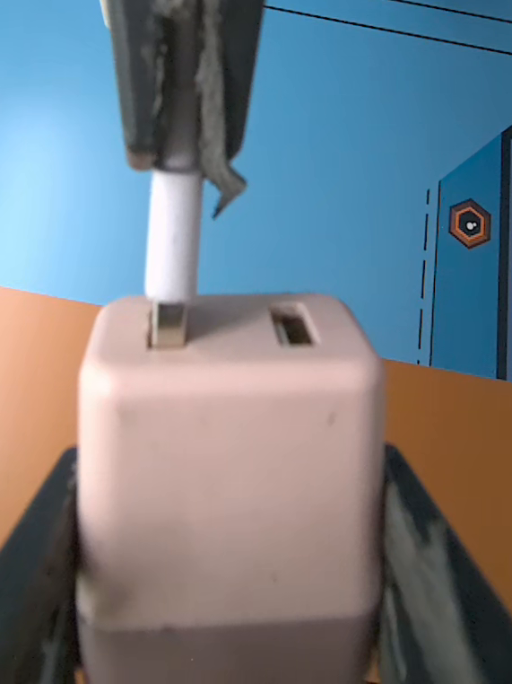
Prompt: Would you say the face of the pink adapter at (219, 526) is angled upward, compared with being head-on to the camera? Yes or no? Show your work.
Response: Normal (right, down, forward): x=0.11, y=0.35, z=-0.93
Result: No.

